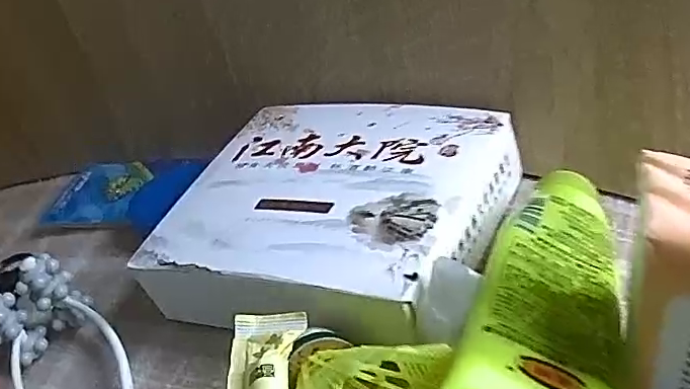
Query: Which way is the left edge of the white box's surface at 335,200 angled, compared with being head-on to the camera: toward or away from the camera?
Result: Away from the camera
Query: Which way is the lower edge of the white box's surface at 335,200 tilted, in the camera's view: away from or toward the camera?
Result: Toward the camera
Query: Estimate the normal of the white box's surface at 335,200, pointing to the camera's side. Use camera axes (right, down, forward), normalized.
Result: x=-0.27, y=-0.77, z=-0.58
